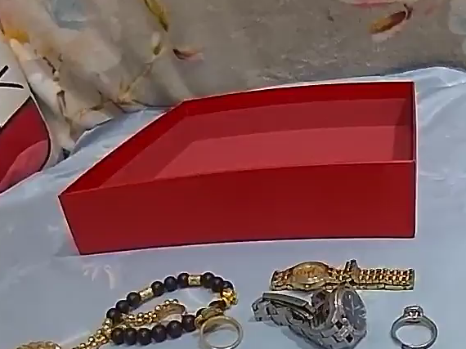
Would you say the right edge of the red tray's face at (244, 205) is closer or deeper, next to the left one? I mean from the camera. Closer
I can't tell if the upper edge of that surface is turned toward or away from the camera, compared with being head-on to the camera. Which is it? Toward
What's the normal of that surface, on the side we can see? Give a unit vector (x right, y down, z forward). x=-0.29, y=0.38, z=-0.88
